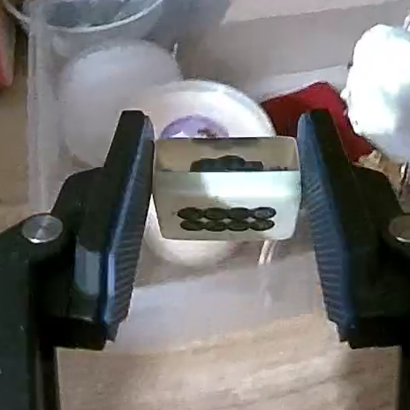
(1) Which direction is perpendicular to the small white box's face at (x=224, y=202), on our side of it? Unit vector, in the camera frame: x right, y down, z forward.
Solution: (-0.08, 0.65, -0.76)
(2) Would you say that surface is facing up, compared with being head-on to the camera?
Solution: no
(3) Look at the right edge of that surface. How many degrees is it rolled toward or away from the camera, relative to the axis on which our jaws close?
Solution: toward by 3 degrees
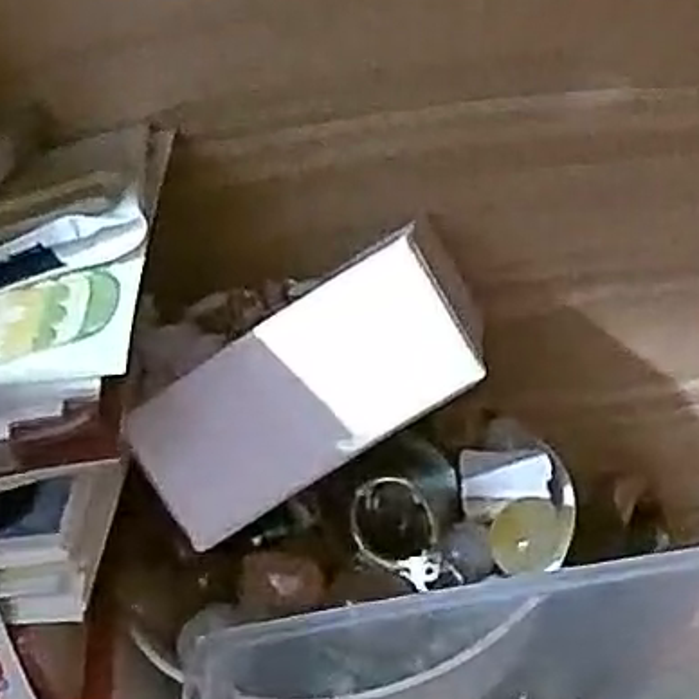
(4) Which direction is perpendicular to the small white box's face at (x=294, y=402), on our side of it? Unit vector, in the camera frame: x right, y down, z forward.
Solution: (-0.10, 0.22, -0.97)
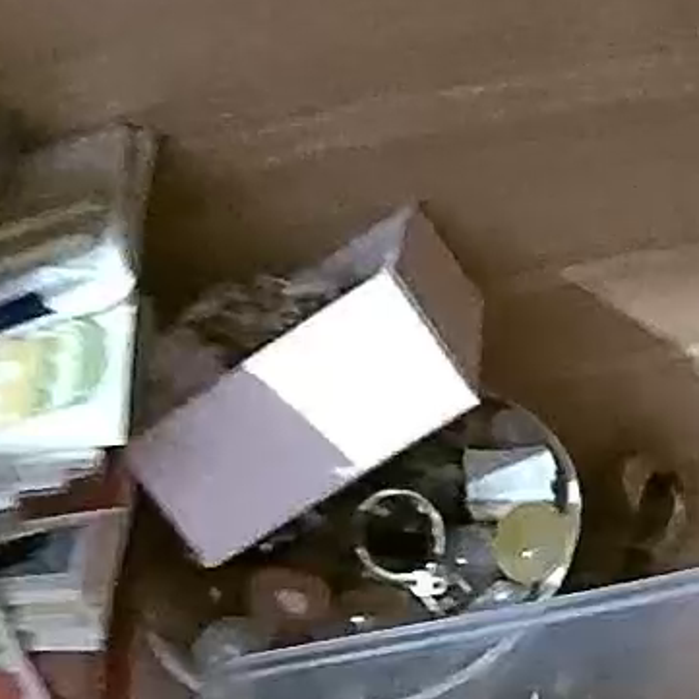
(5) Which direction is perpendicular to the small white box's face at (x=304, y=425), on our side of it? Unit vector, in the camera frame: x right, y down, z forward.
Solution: (-0.10, 0.35, -0.93)
